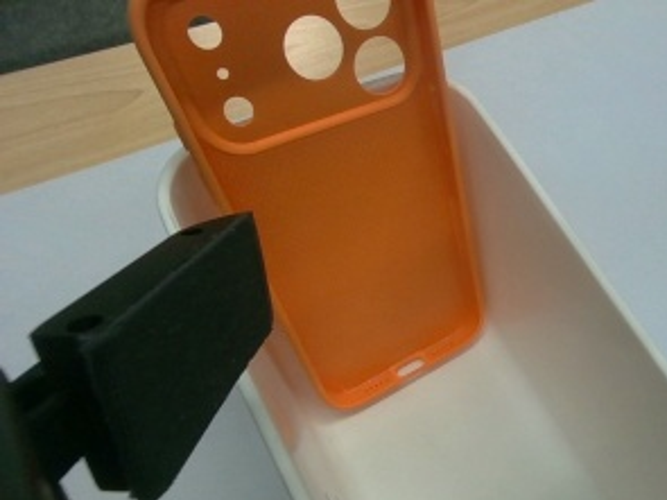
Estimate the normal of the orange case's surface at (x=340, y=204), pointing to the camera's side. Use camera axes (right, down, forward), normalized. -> [0.26, 0.44, -0.86]
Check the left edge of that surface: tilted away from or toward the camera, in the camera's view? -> toward
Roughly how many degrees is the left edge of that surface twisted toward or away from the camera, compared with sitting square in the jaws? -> 29° toward
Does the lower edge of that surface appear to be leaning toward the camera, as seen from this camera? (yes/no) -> no
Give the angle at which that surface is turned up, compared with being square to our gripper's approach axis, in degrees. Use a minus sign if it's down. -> -16
